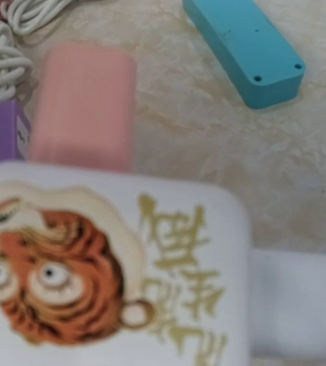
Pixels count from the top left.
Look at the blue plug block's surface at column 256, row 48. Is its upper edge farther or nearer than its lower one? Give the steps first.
Normal (right, down, forward): [-0.07, -0.46, -0.88]
Result: Farther.
